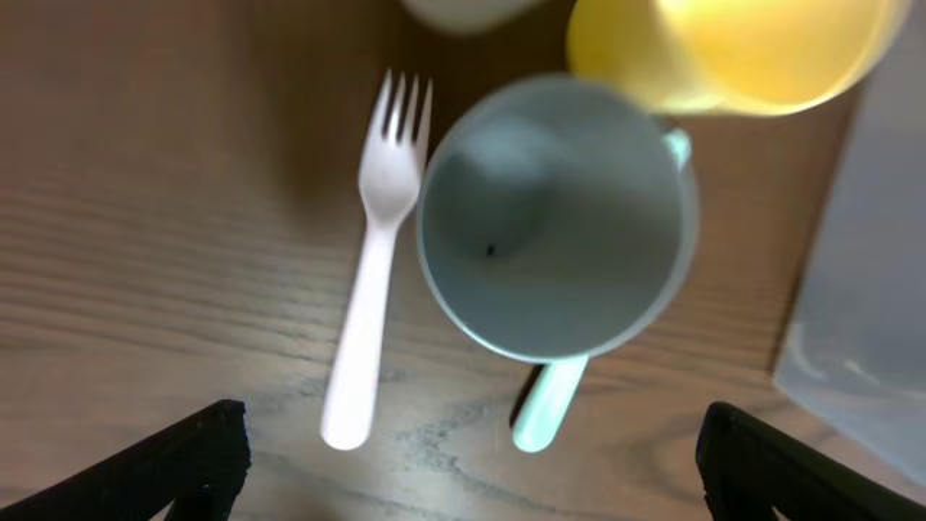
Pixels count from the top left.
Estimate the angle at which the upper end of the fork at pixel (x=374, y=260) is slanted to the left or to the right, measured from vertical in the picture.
9° right

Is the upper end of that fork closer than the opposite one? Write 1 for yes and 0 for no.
1

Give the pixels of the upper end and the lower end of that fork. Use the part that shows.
(x=404, y=74) and (x=345, y=449)

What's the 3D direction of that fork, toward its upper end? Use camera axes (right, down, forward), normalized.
(0.18, -0.97, -0.15)

